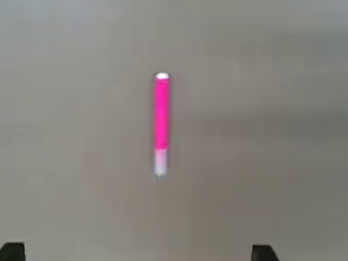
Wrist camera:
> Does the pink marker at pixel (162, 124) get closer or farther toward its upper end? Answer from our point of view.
closer
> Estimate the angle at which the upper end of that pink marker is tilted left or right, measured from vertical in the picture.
right by 1 deg
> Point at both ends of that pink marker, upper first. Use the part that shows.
(163, 72) and (161, 176)
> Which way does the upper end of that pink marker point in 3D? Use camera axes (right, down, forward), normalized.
(0.03, -0.96, -0.29)
